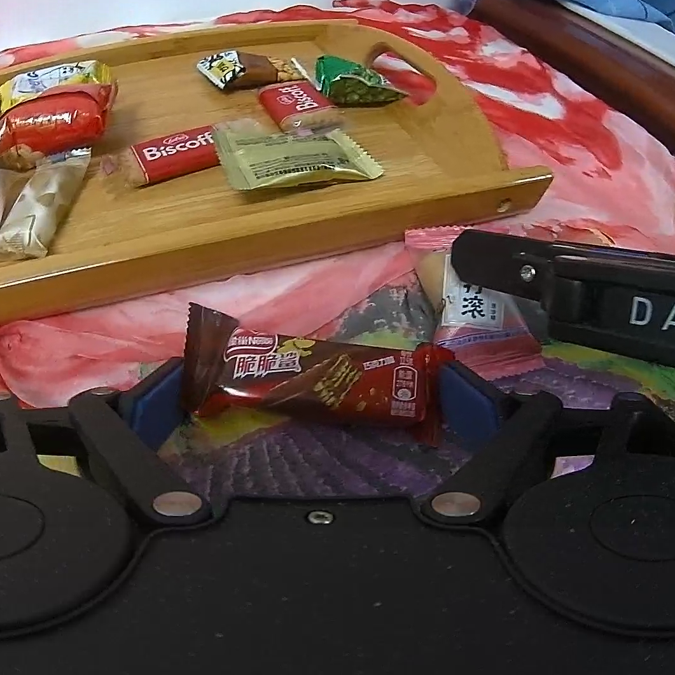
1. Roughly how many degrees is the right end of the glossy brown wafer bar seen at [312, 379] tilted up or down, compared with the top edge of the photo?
8 deg down.
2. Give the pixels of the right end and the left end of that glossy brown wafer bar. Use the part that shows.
[443, 394] and [183, 357]
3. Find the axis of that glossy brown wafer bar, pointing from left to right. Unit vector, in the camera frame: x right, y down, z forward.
x=0.99, y=0.14, z=0.01
